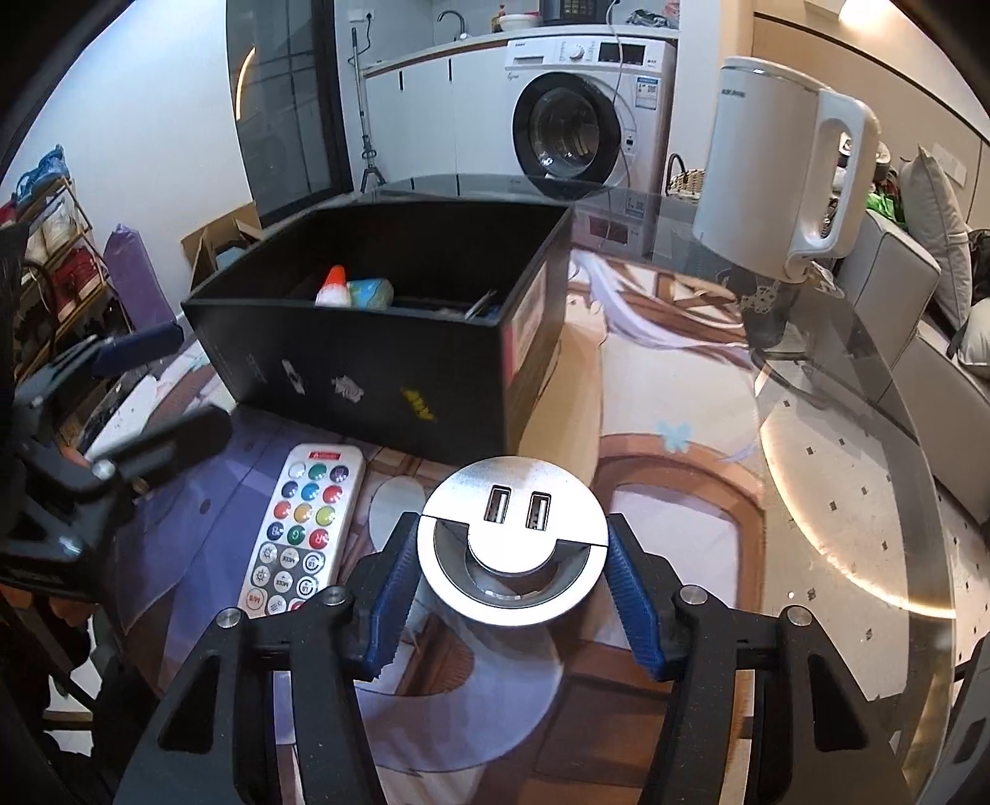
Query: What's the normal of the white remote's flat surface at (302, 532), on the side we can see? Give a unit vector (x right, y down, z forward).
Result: [-0.05, -0.69, -0.72]
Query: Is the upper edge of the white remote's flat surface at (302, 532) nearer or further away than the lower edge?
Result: Further away
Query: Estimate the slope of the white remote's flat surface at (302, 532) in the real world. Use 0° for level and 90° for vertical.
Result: 0°
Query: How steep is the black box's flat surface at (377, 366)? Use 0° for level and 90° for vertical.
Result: 89°
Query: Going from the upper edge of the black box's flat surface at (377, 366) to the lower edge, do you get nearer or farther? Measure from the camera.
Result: Farther
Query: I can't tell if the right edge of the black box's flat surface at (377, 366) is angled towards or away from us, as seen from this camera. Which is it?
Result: Towards us
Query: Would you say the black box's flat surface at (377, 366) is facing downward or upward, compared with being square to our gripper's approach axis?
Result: Downward
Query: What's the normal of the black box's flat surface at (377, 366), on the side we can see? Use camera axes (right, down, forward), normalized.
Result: [-0.32, 0.68, -0.65]
